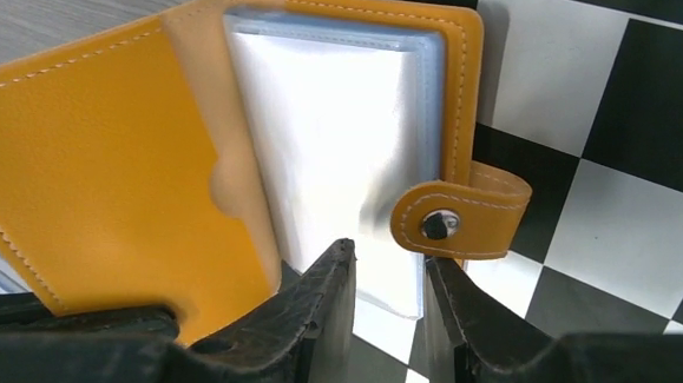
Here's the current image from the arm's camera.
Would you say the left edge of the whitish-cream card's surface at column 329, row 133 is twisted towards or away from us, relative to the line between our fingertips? Away.
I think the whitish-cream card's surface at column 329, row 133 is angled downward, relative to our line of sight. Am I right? Yes.
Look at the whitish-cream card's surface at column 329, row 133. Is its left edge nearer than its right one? No.
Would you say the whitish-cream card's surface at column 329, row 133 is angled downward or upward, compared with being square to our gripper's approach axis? Up.
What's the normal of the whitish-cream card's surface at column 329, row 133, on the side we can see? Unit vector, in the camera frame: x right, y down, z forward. x=-0.48, y=0.50, z=-0.72
